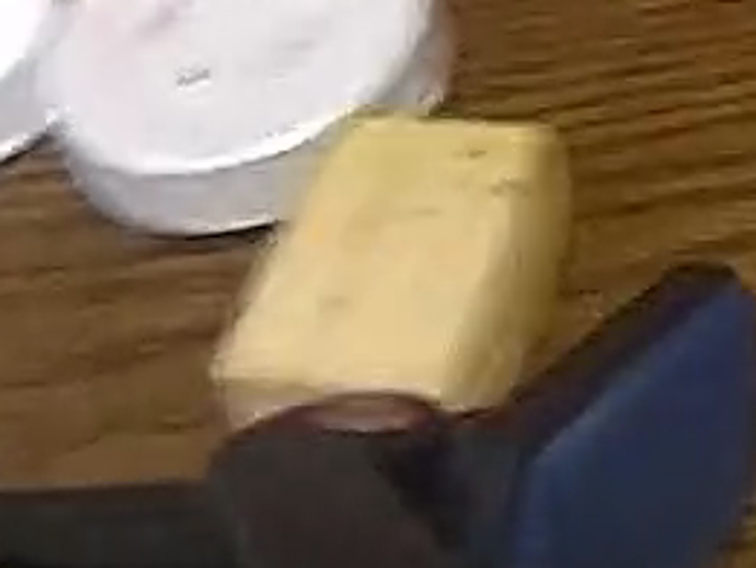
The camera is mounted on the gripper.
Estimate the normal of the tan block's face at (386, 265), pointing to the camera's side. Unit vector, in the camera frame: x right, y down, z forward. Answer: x=-0.27, y=-0.64, z=-0.72
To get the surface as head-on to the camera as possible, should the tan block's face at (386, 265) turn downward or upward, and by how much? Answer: turn it down by 42°
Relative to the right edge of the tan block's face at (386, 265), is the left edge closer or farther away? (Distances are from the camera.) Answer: farther away
